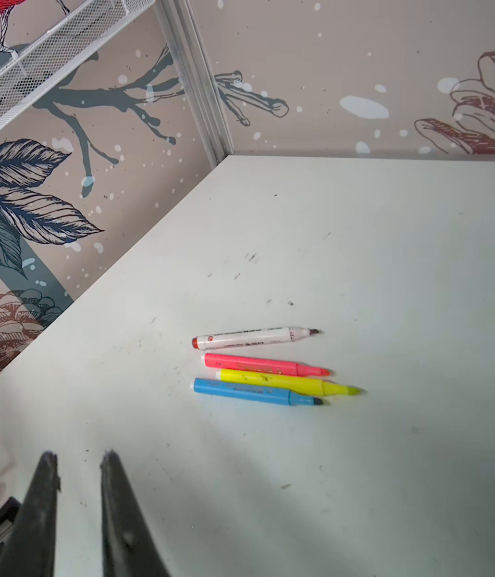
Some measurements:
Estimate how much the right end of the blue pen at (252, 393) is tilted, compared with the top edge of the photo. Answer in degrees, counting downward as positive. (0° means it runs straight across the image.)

7

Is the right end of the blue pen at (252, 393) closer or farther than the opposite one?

Closer.

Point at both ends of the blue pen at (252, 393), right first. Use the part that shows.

(323, 402) and (192, 385)

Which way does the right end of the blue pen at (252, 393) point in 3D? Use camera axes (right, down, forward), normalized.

(0.97, -0.07, -0.25)

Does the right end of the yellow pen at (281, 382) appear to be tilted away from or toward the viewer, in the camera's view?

Toward the viewer.

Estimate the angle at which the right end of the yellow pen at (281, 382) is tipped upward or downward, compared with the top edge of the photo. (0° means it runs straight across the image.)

8° downward.

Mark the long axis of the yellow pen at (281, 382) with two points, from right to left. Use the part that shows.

(358, 392) and (217, 373)

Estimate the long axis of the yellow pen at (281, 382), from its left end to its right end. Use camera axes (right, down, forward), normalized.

(0.97, -0.03, -0.22)

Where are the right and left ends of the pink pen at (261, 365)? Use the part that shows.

(329, 373) and (203, 359)

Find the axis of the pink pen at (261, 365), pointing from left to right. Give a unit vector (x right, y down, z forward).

(0.97, -0.04, -0.25)

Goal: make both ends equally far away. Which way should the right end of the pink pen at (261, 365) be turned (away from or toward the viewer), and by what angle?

Turn it 13° away from the viewer.

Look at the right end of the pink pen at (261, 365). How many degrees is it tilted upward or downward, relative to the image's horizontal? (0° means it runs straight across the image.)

6° downward.

